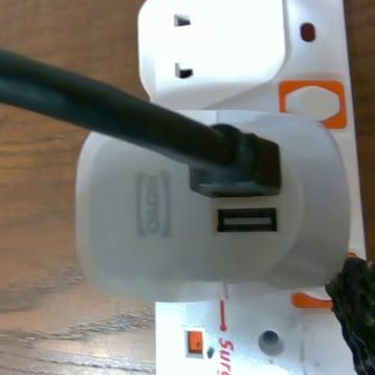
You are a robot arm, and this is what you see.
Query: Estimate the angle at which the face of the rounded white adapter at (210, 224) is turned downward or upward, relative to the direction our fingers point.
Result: 29 degrees upward.
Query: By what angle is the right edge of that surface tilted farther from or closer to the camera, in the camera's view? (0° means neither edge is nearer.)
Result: 3 degrees closer to the camera.
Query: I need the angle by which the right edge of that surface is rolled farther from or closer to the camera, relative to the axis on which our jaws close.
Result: 14 degrees closer to the camera.
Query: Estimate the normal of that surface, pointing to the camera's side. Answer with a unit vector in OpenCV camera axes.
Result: [-0.12, -0.04, -0.99]
